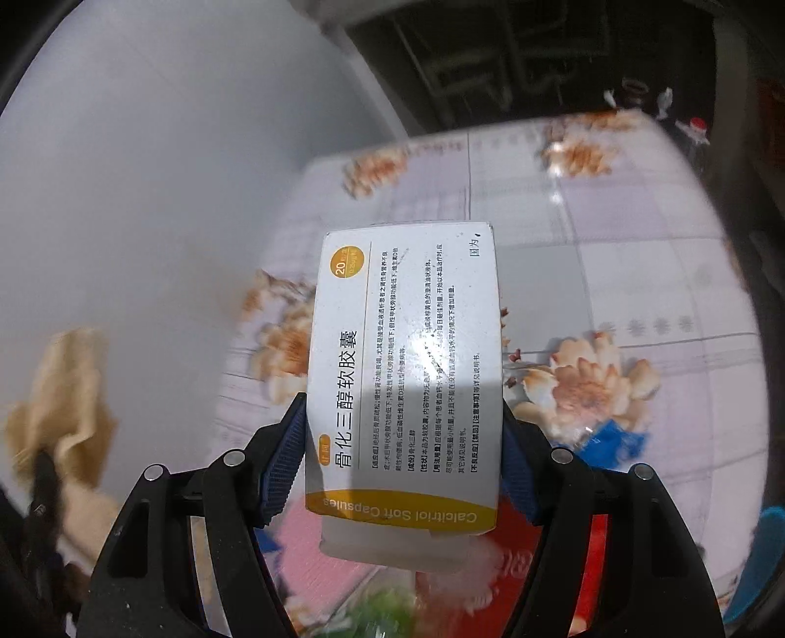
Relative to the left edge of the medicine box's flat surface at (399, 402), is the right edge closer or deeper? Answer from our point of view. Closer
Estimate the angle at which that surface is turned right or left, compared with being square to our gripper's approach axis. 13 degrees left
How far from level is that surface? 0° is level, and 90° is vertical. 17 degrees
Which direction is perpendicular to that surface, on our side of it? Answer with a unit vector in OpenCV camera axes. (-0.22, -0.28, -0.93)
